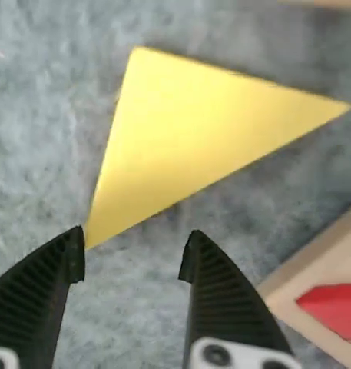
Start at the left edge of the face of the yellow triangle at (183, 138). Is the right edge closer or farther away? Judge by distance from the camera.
Farther away
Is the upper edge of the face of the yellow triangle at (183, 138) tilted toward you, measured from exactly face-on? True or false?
True
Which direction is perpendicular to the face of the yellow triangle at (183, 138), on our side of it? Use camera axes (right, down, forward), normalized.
(0.14, 0.38, -0.91)
